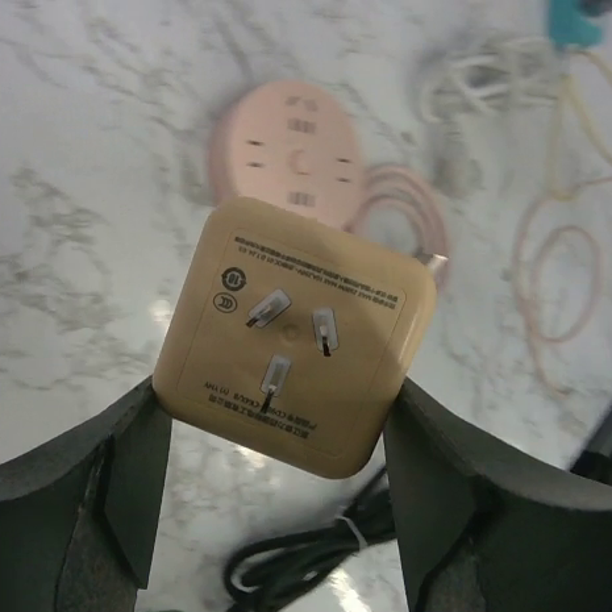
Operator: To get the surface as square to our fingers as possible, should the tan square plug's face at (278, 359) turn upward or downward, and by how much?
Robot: turn it downward by 45 degrees
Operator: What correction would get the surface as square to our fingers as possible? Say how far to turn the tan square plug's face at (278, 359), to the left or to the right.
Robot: turn it to the right by 4 degrees
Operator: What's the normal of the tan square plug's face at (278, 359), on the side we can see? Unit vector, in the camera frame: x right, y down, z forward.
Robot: x=-0.01, y=0.07, z=-1.00
